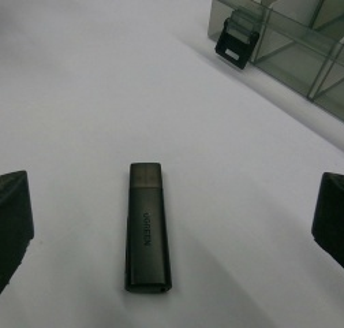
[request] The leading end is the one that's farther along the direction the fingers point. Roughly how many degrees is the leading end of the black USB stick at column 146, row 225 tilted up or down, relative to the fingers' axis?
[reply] 34 degrees up
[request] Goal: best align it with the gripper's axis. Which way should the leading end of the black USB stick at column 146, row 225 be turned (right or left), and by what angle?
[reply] Turn it 3 degrees right
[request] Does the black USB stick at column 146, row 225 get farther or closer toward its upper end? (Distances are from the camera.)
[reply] Farther
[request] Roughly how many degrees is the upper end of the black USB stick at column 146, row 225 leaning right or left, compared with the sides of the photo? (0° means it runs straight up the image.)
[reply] 3 degrees left
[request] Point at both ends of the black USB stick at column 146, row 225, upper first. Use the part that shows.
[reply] column 143, row 163 and column 149, row 292
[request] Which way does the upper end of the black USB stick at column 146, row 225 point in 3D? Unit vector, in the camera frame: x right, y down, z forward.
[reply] (-0.09, -0.79, 0.61)
